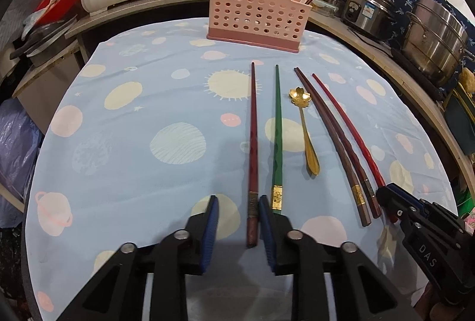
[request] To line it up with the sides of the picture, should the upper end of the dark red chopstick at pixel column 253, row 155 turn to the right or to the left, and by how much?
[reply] 0°
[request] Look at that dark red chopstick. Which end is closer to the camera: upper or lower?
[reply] lower
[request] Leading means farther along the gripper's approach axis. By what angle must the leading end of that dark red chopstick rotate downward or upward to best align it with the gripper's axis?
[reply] turn it 39° down
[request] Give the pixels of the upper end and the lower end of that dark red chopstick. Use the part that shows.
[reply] column 252, row 62 and column 251, row 248
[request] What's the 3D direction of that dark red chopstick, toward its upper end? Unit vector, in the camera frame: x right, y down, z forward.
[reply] x=0.06, y=-0.83, z=0.55
